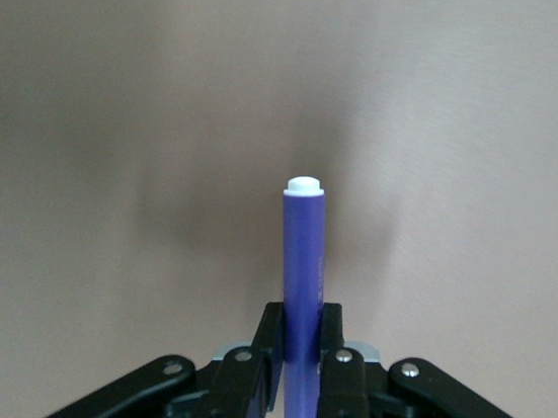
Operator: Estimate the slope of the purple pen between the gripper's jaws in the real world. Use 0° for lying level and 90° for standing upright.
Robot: 2 degrees.
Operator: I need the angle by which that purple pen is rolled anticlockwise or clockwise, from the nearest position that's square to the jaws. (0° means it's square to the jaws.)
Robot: Clockwise by 3 degrees.
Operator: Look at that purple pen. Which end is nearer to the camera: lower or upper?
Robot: The upper end.
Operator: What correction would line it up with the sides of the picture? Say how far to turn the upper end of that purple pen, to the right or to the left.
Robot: Turn it to the left by 1 degree.
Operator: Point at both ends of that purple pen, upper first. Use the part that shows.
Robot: [305, 176] and [299, 417]
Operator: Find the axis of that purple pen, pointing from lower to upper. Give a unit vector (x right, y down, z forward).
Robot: (0.01, -0.98, -0.20)
